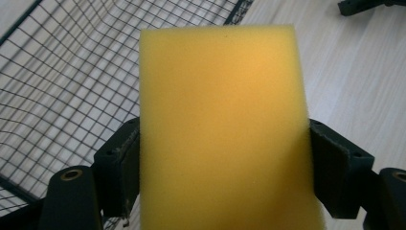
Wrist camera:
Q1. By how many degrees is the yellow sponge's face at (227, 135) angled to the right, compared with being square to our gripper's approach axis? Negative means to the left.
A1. 3

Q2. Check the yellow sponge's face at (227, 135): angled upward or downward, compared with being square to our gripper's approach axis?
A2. up

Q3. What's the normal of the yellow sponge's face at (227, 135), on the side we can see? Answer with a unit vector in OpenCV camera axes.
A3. [0.04, -0.13, -0.99]

